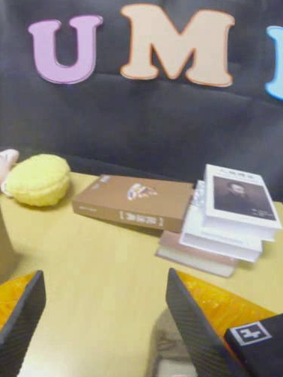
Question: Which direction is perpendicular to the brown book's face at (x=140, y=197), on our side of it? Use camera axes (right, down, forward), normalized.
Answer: [-0.03, -0.87, -0.50]

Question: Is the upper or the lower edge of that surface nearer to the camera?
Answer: Lower

